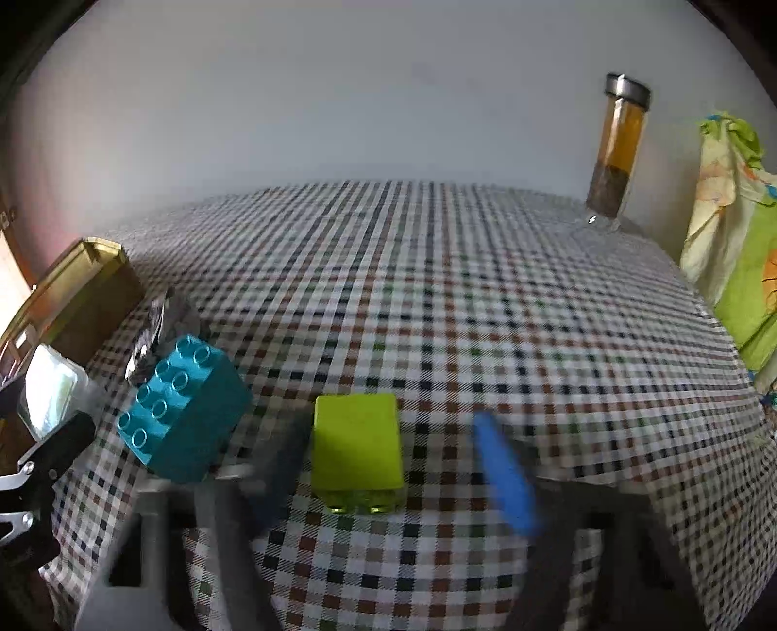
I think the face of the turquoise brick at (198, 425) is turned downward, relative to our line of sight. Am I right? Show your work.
Normal (right, down, forward): [0.92, 0.25, -0.29]
Result: Yep.
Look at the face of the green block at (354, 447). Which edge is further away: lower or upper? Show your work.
Normal (right, down, forward): [0.01, -0.72, -0.69]
Result: Upper.
